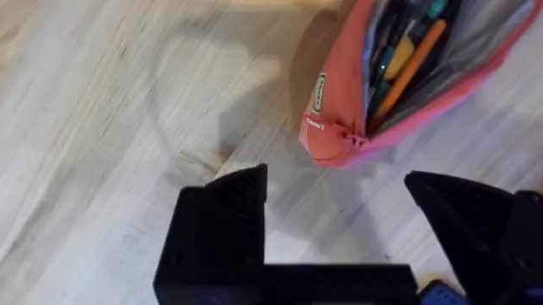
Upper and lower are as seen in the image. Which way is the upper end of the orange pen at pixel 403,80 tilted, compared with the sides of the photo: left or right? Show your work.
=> Ends: upper 443,20; lower 369,131
Result: right
